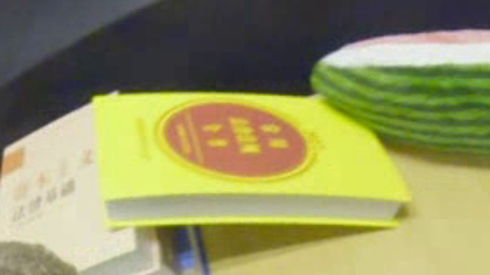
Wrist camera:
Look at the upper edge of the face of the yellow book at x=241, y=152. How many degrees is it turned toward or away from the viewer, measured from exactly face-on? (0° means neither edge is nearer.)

52 deg away from the viewer.

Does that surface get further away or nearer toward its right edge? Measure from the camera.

Further away.

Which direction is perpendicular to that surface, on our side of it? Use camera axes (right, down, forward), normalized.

x=0.13, y=-0.80, z=-0.59

